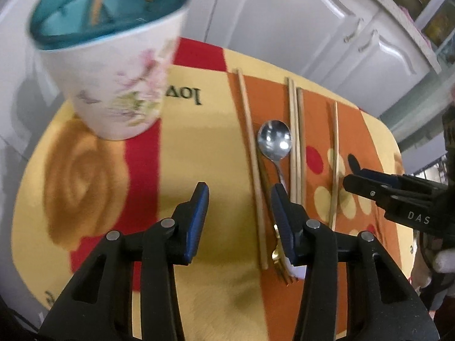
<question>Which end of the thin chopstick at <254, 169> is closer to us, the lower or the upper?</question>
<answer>lower</answer>
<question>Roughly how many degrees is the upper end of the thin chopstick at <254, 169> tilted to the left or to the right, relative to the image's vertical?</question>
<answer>left by 7°</answer>
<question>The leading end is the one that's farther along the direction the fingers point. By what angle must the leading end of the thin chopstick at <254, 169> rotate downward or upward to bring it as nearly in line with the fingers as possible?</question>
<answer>turn it down by 49°</answer>
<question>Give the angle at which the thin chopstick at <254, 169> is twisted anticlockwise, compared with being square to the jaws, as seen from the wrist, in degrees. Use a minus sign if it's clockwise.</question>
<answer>7</answer>
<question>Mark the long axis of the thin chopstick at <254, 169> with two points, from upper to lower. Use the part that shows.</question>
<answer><241, 68> and <265, 269></answer>
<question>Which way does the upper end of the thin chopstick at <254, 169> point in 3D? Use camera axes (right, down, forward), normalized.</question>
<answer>[-0.06, -0.95, 0.31]</answer>
